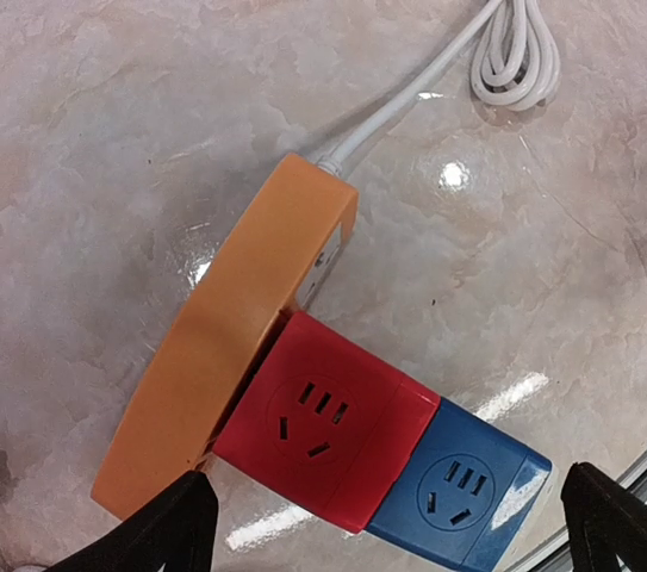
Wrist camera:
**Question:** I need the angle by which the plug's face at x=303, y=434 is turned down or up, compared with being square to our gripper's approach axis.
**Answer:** 37 deg up

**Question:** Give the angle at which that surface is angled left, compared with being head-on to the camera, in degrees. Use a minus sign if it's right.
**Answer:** 3

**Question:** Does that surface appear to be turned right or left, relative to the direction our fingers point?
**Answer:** Right

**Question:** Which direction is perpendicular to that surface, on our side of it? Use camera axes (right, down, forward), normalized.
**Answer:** (0.00, -0.19, -0.98)

